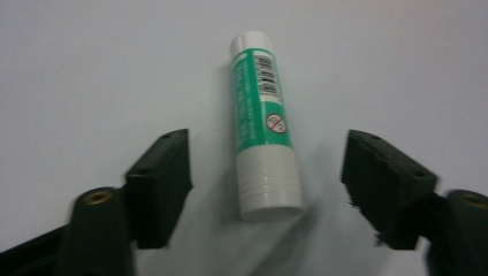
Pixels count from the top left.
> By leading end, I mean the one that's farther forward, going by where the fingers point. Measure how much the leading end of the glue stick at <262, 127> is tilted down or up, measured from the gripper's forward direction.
Up by 44 degrees.
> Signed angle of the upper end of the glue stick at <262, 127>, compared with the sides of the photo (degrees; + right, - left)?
-7
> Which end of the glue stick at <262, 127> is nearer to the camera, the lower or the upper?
The lower end.
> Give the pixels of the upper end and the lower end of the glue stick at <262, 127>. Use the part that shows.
<249, 31> and <274, 220>
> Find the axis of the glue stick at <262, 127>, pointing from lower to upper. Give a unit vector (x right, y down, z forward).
[-0.08, -0.87, 0.48]
